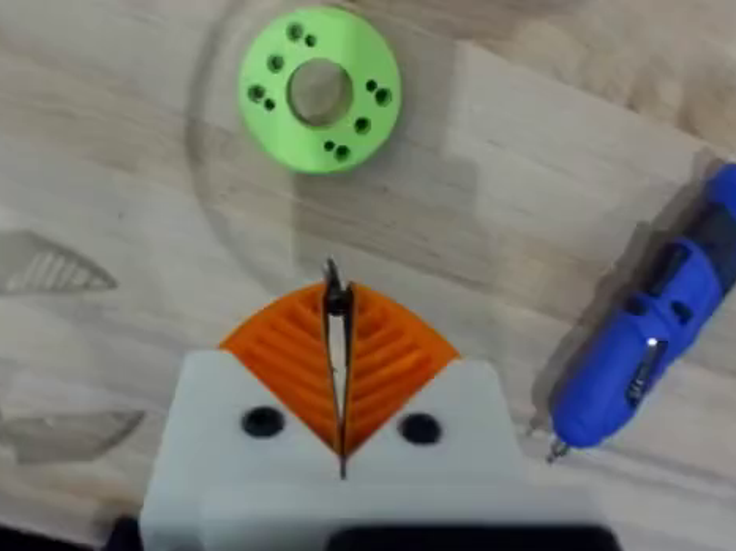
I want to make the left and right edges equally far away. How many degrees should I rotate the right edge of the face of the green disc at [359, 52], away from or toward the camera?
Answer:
turn it toward the camera by 4 degrees
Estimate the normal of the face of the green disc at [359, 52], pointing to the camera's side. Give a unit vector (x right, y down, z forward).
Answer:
(0.09, 0.40, -0.91)
